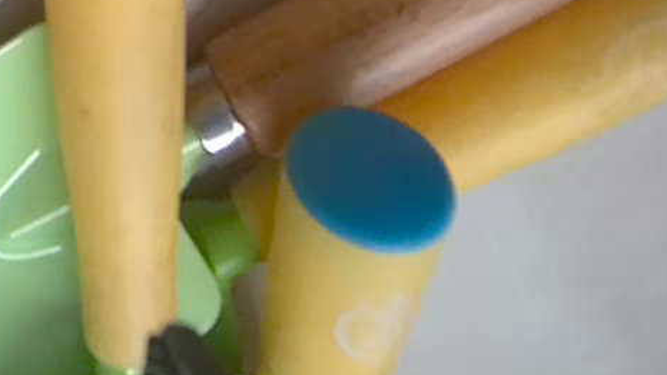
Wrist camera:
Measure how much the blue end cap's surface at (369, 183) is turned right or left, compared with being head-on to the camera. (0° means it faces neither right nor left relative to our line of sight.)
right by 12°
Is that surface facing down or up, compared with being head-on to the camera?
up
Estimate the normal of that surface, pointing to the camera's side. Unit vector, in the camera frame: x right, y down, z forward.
x=0.16, y=-0.51, z=-0.84
